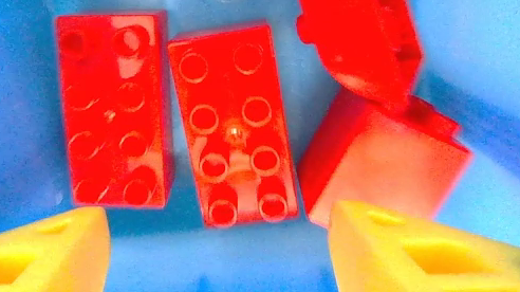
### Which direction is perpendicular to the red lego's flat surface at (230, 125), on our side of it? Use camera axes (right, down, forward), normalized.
(0.01, 0.34, -0.94)

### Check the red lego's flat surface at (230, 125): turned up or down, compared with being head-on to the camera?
Down.

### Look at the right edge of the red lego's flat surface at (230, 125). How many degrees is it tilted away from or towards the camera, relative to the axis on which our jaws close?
5° towards.

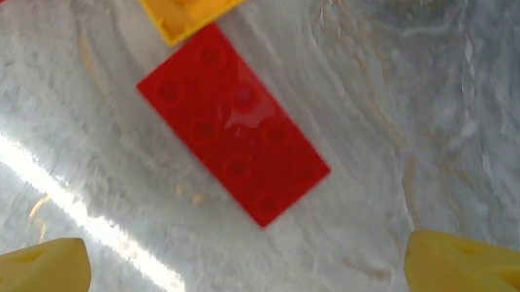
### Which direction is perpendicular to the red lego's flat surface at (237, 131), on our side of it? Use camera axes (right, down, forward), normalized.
(0.18, 0.24, -0.95)

